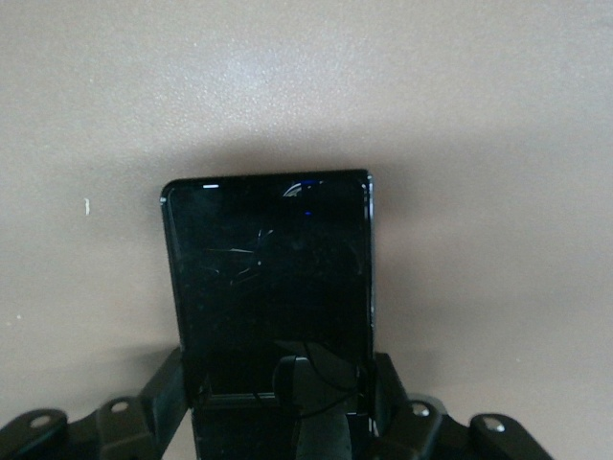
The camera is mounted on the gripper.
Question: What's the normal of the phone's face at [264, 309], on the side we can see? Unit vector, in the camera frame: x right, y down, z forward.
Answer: x=-0.02, y=0.20, z=-0.98

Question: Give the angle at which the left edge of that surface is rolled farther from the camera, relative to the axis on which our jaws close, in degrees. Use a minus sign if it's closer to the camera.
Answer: 1

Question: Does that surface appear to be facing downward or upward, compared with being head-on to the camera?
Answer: Down.

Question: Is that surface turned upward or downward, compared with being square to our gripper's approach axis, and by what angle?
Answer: 5 degrees down.

